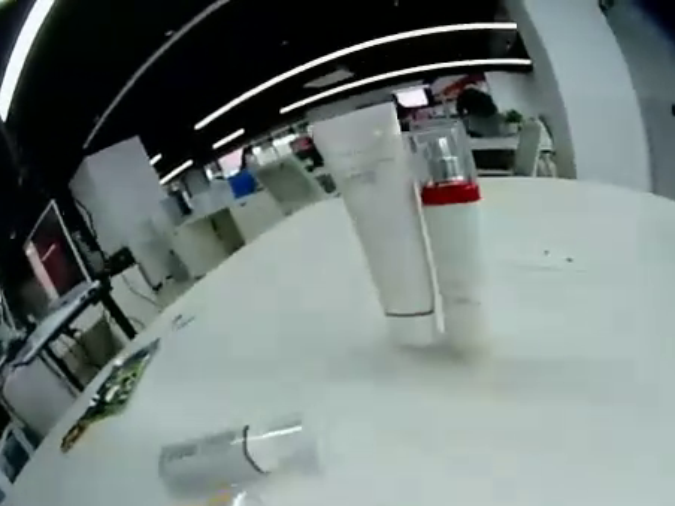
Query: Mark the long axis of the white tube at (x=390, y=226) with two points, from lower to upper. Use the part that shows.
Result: (x=416, y=346) and (x=350, y=111)
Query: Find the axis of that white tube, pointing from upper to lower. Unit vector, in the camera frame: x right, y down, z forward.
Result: x=0.30, y=0.91, z=0.28
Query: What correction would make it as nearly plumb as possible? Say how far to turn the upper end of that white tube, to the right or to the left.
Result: 0 deg.
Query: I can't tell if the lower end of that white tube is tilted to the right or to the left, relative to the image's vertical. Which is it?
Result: Right.
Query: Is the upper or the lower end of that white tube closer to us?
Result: Upper.
